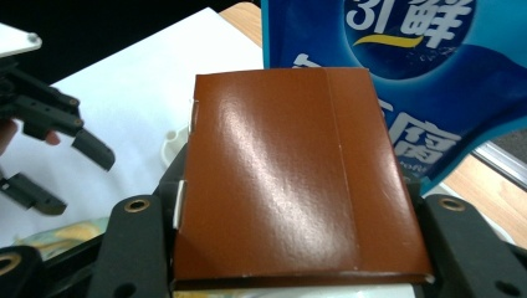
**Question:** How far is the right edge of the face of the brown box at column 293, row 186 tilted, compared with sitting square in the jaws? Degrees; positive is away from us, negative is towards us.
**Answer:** -2

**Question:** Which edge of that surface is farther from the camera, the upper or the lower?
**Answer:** Upper

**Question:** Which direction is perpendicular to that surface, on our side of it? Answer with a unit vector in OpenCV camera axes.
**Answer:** (-0.03, -0.52, -0.85)

